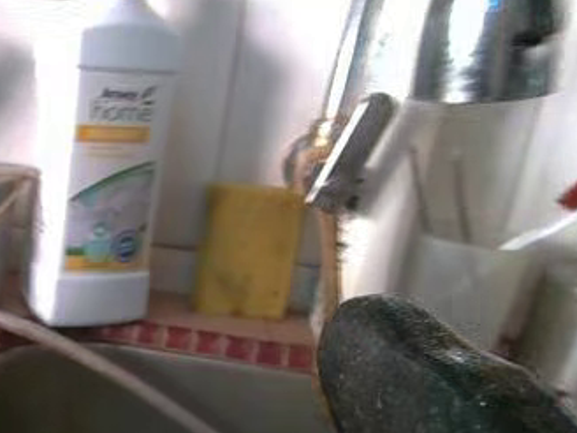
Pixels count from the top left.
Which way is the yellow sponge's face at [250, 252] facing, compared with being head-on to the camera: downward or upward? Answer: Down
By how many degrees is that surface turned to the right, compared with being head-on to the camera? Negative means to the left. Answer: 7
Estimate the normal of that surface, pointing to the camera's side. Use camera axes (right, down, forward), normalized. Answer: [0.16, 0.19, -0.97]
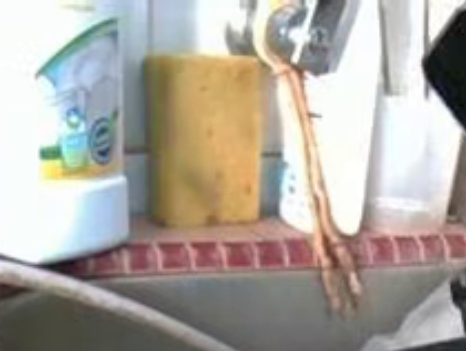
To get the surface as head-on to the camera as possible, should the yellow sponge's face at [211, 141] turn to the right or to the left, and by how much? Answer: Turn it 25° left
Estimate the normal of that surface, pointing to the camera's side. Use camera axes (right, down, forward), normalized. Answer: [0.44, 0.13, -0.89]
